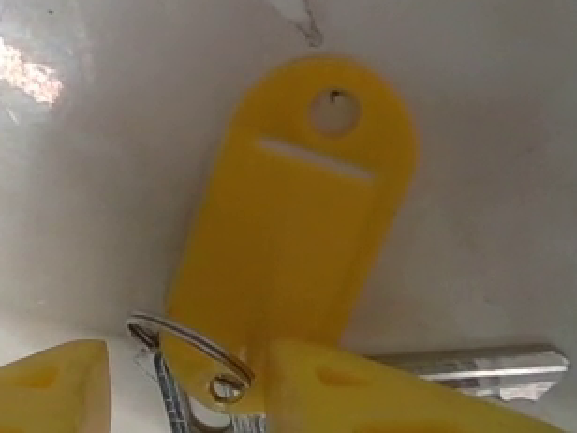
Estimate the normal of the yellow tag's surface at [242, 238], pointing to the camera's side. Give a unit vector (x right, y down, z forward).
(0.00, 0.42, -0.91)
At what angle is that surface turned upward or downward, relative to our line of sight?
27 deg down
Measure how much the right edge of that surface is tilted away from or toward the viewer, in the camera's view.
4 deg toward
